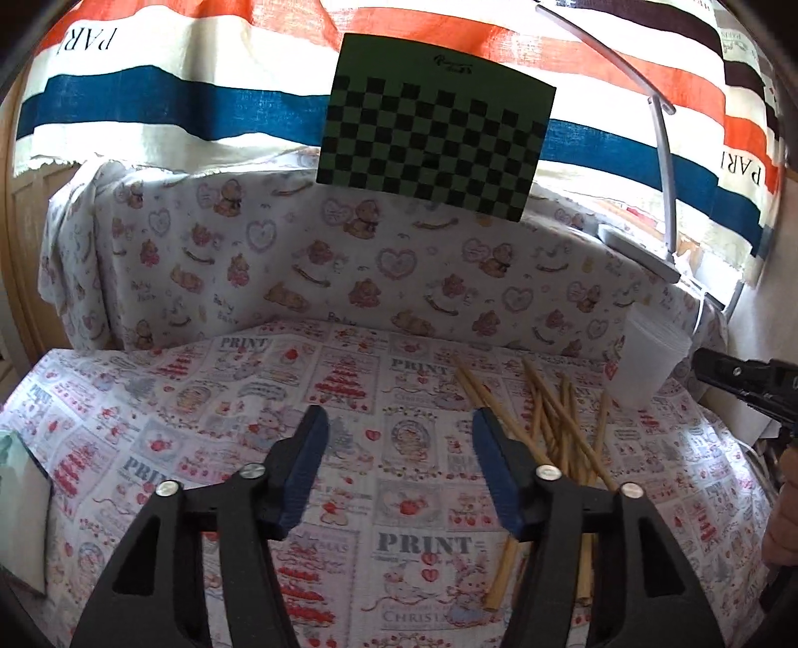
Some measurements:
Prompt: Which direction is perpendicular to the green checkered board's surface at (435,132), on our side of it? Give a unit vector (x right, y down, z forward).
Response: (0.03, 0.56, -0.83)

